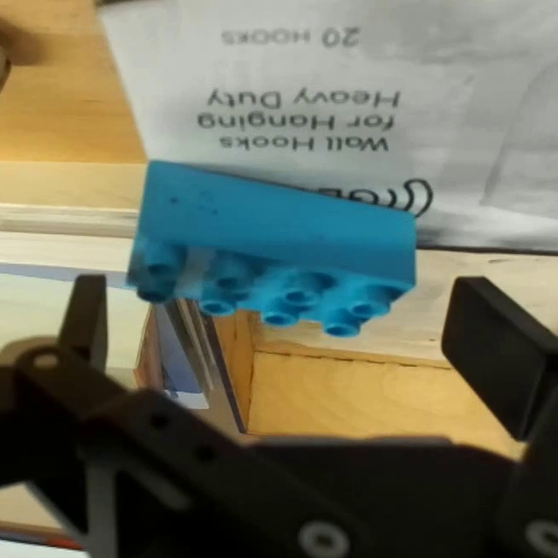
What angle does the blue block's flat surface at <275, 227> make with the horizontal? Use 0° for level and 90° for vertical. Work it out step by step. Normal (right, down, forward): x=0.27, y=-0.36, z=-0.89
Up: x=-0.09, y=0.92, z=-0.38
Result: 89°.
